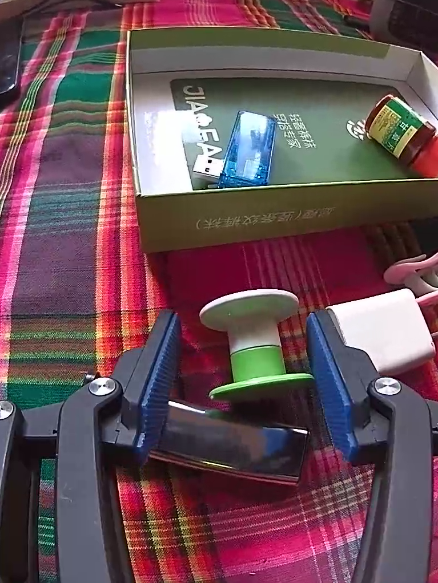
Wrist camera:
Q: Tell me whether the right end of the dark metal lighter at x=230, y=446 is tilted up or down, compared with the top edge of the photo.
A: Down.
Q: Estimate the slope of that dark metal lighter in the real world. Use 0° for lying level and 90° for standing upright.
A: 1°.
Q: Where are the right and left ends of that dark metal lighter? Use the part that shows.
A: x=304, y=458 and x=158, y=428
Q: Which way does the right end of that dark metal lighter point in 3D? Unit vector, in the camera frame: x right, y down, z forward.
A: x=0.97, y=0.24, z=-0.03
